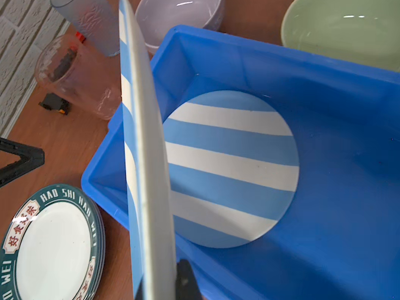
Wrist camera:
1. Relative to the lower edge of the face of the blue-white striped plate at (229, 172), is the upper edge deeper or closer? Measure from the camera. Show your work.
Normal (right, down, forward): x=-0.29, y=-0.33, z=-0.90
Result: deeper
